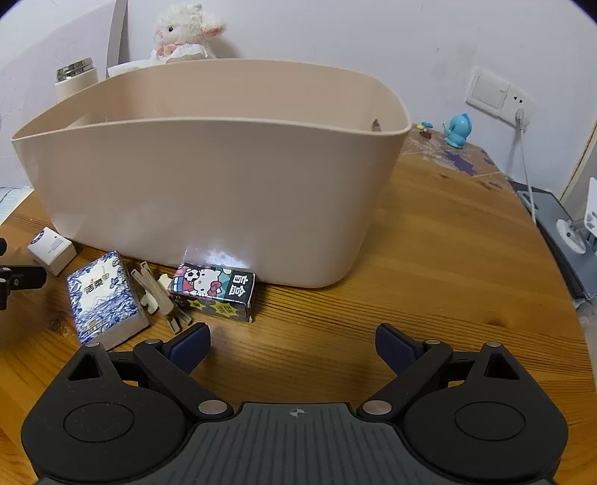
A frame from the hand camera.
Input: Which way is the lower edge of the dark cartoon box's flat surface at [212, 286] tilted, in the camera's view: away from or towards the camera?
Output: Towards.
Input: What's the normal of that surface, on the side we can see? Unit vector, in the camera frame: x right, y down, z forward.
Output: (0.10, -0.74, -0.67)
